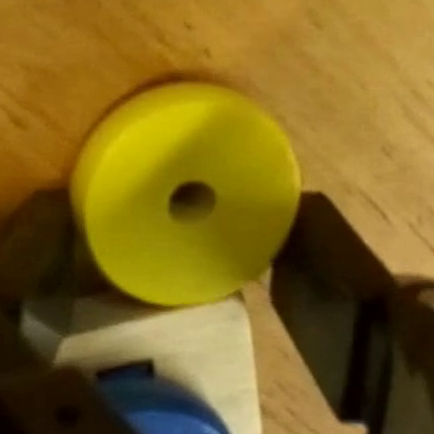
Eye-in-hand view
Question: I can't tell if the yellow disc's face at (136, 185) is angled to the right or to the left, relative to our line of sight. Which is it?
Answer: Right

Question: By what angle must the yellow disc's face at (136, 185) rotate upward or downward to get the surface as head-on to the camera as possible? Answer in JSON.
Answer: {"turn": "up", "degrees": 18}

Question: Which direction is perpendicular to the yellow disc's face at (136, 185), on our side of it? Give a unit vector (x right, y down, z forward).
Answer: [0.29, 0.33, -0.90]

